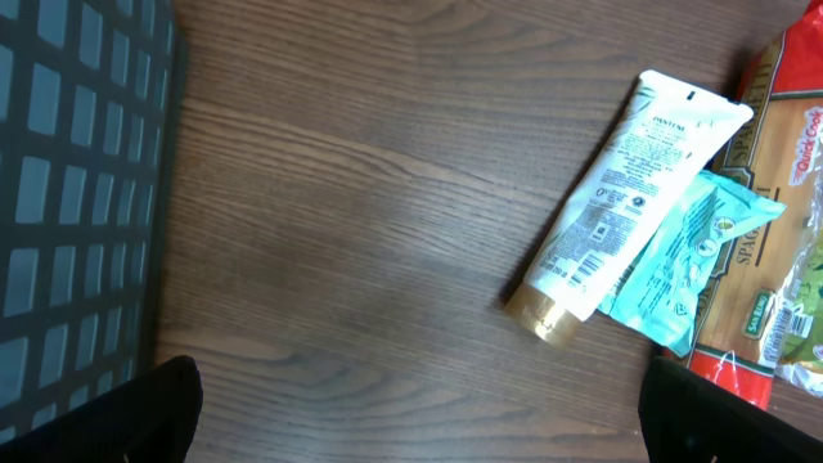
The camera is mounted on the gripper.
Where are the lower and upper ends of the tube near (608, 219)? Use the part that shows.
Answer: (529, 330) and (702, 87)
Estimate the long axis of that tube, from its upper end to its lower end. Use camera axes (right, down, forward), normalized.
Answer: x=-0.61, y=0.78, z=-0.11
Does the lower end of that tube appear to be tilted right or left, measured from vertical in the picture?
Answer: left
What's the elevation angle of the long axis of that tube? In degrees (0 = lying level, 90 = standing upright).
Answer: 5°
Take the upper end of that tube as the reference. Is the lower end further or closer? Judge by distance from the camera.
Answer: closer
